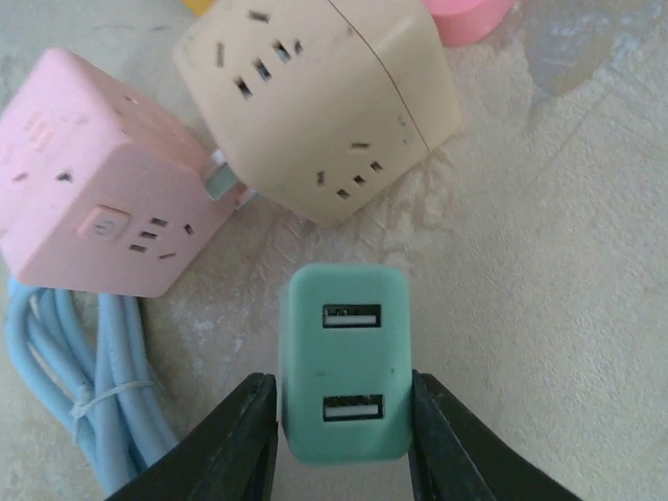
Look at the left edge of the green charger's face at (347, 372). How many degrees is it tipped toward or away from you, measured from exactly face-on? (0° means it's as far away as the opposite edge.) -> toward by 4 deg
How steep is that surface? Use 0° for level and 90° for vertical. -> 27 deg
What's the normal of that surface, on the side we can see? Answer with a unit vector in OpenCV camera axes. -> [0.03, -0.15, -0.99]
